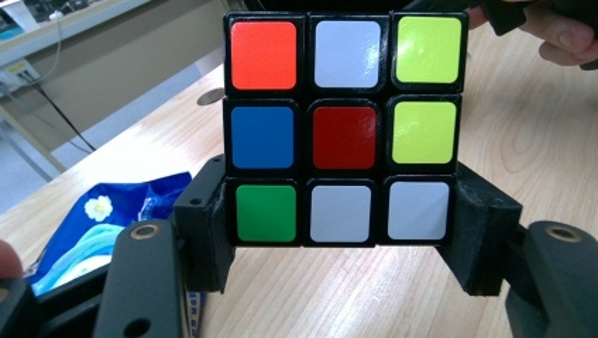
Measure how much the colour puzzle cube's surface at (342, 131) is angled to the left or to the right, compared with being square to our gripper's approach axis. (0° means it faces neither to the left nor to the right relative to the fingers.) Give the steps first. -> Normal (right, down, forward): (-0.02, 0.19, -0.98)
Fingers: (0.00, -0.30, 0.95)
Result: left by 1°
